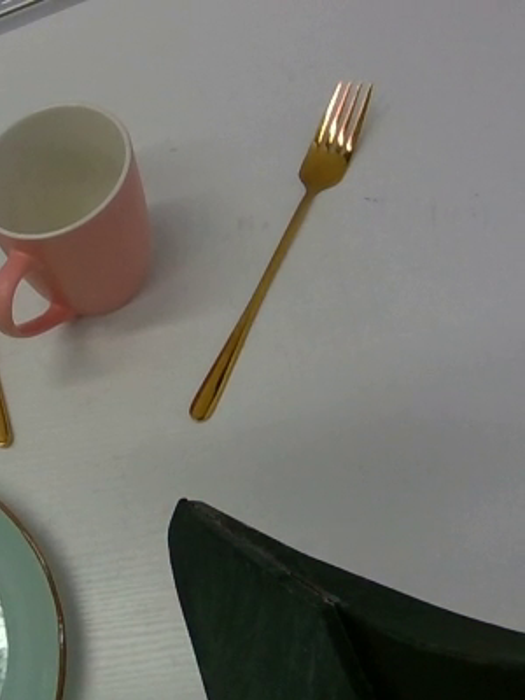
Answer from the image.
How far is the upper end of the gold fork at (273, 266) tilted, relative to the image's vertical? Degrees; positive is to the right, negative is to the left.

27

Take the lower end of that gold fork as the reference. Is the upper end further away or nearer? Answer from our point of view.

Further away

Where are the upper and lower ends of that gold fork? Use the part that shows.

(364, 84) and (195, 420)

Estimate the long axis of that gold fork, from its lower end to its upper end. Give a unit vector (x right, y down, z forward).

x=0.38, y=-0.84, z=0.38

